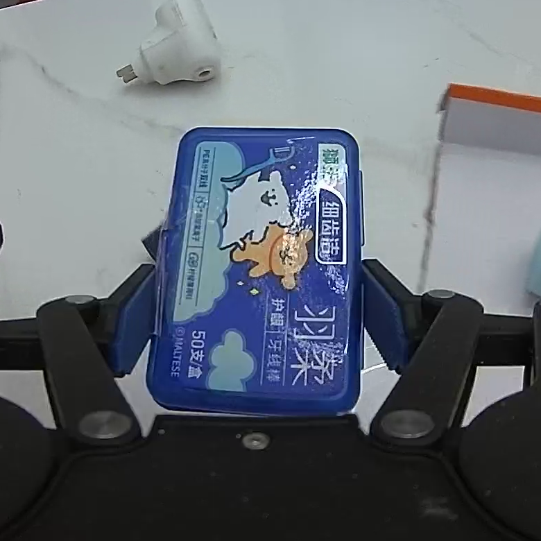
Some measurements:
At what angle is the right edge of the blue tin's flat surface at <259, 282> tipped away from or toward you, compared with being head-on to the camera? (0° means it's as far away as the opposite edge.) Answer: 4° toward.
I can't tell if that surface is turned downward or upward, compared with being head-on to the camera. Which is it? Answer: Up.
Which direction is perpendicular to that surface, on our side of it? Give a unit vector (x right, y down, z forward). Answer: [-0.04, -0.34, -0.94]
